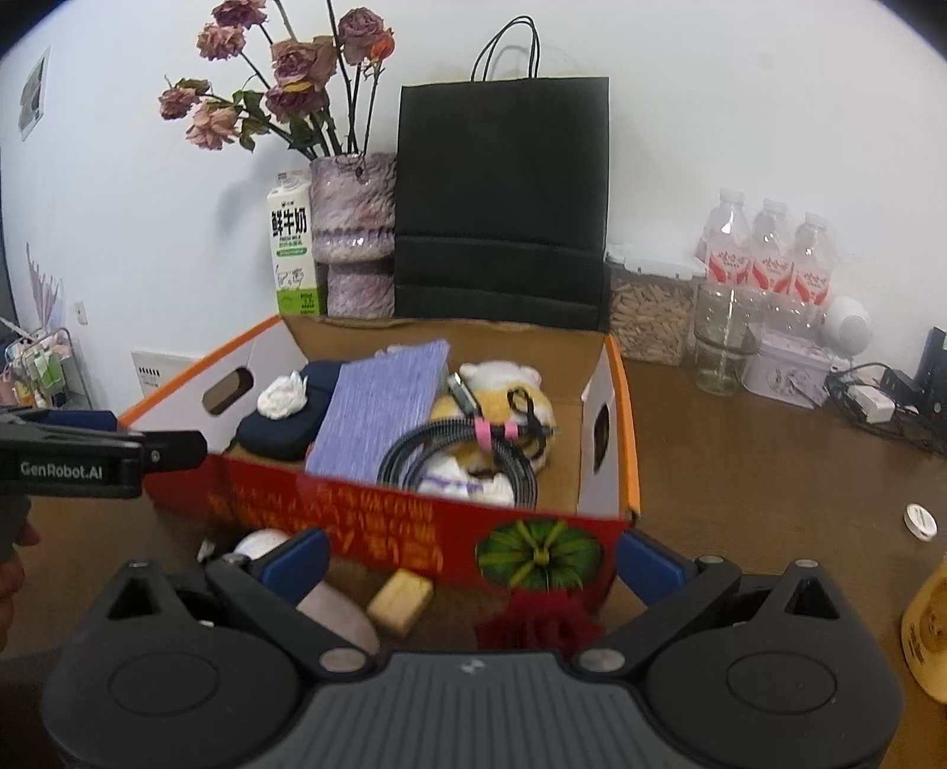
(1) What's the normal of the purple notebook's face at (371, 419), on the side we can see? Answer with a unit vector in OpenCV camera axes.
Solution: (-0.49, -0.56, -0.67)
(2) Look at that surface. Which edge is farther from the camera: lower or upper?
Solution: the upper edge
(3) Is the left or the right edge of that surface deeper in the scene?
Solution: the left edge
